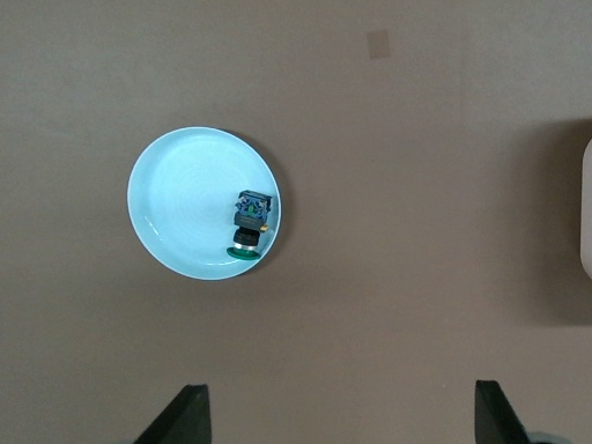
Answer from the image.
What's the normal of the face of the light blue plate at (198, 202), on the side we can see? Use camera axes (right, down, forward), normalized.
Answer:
(-0.19, 0.19, -0.96)
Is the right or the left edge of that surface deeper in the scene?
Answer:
left
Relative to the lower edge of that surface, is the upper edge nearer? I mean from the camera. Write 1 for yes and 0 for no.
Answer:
1
